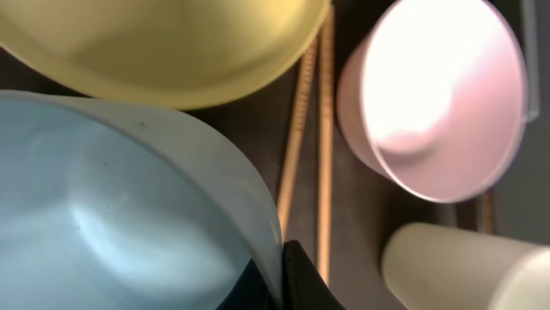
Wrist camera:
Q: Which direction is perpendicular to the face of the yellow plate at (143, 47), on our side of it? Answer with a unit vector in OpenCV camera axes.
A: x=0.30, y=0.03, z=-0.95
